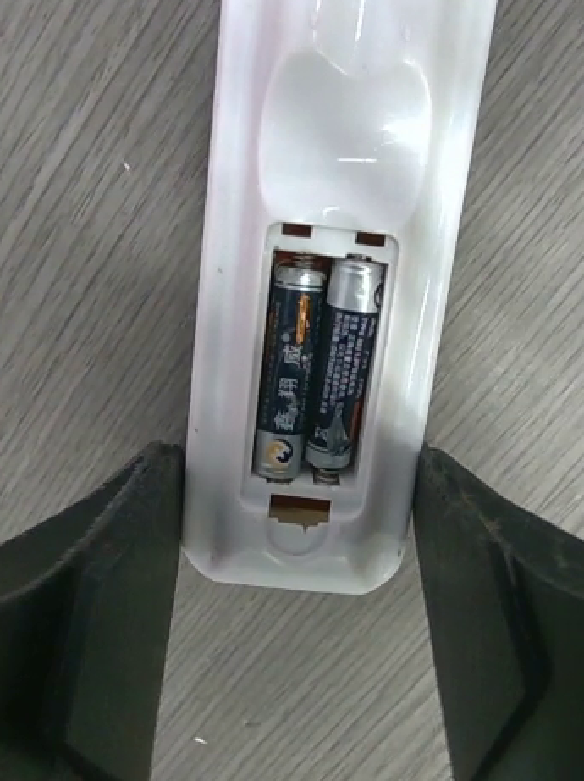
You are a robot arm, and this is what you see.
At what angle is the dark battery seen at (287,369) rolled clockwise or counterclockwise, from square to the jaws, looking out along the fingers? 9° clockwise
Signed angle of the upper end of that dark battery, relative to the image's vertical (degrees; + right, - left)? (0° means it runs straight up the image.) 7
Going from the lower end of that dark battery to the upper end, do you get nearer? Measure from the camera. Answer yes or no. yes
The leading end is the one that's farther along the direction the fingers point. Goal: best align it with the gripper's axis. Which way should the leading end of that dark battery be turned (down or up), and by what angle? turn it 54° down
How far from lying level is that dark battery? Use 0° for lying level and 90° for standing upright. 0°
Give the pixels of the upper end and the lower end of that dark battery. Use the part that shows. (301,258) and (274,480)
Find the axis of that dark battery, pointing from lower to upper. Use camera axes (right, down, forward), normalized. [0.12, -0.96, -0.26]
